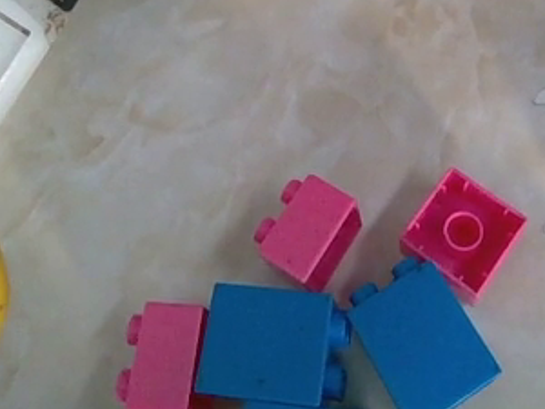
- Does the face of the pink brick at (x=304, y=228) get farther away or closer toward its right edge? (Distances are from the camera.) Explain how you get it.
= Normal (right, down, forward): x=-0.19, y=-0.29, z=-0.94
Result: Closer
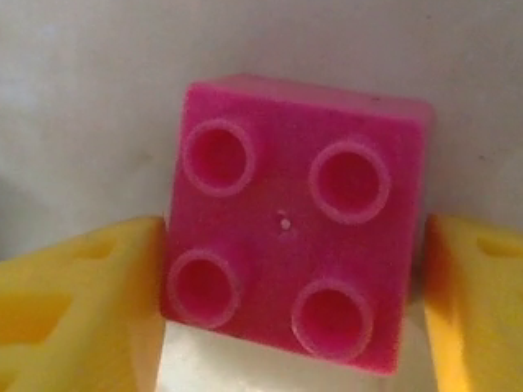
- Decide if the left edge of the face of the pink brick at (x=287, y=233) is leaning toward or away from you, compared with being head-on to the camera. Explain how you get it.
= Normal (right, down, forward): x=-0.30, y=0.24, z=-0.93
Result: Away from me
